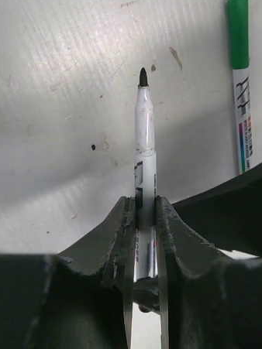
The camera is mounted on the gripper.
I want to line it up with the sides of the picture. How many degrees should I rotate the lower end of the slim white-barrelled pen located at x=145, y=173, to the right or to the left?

Turn it left by 1 degree.

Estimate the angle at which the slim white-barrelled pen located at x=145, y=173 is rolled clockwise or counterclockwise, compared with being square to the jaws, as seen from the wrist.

CCW by 1 degree.

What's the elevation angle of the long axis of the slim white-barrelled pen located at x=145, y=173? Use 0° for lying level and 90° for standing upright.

2 degrees.

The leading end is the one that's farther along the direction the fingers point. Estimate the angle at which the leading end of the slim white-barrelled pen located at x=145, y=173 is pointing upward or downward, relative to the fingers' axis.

Up by 62 degrees.

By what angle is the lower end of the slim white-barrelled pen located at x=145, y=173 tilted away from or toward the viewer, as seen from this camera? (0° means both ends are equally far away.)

Away by 27 degrees.

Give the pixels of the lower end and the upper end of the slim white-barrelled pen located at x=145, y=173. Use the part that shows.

x=147, y=280 and x=143, y=68

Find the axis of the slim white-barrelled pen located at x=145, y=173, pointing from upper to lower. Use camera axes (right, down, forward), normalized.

(0.03, 0.91, 0.40)

